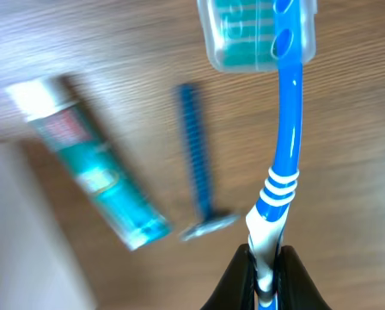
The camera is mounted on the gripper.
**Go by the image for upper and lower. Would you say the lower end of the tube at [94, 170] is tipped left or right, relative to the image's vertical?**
right

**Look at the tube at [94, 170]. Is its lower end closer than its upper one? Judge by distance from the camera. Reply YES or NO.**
NO

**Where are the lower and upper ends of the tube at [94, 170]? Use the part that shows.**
[149, 247] and [30, 79]

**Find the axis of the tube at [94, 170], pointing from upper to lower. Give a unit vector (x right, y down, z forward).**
x=0.41, y=0.84, z=0.35

